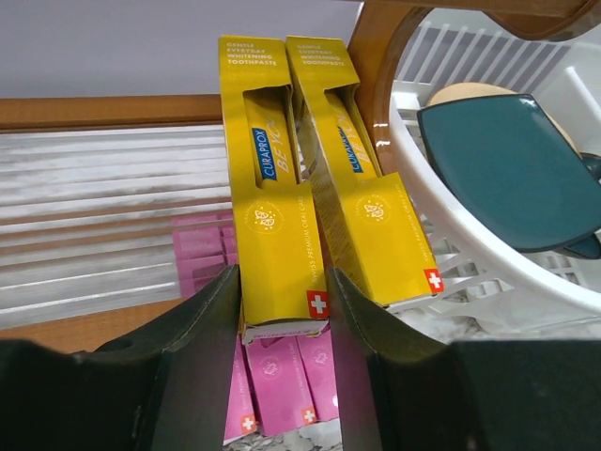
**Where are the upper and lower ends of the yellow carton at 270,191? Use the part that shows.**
250,33 and 288,337

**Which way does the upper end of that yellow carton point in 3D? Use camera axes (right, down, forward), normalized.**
(-0.14, -0.87, 0.48)

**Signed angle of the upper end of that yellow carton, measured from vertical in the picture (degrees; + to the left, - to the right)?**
7

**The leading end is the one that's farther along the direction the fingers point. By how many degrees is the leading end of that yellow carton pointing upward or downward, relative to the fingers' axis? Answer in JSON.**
{"direction": "up", "degrees": 12}

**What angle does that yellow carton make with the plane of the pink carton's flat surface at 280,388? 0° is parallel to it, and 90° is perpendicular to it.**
1°.

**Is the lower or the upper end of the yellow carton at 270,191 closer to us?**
Lower.

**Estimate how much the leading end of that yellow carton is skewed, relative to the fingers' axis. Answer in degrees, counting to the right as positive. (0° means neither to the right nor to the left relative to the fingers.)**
-8

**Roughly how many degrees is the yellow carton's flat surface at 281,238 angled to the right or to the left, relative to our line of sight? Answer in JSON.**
{"direction": "right", "degrees": 9}

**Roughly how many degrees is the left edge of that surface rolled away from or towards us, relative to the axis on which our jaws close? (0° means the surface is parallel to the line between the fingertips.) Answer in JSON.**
{"direction": "towards", "degrees": 12}

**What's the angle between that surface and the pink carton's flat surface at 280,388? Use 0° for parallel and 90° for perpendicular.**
1°.

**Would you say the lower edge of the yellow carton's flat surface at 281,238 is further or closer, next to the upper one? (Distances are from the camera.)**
Closer.

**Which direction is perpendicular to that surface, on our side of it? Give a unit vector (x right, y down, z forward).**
(0.19, -0.47, -0.86)

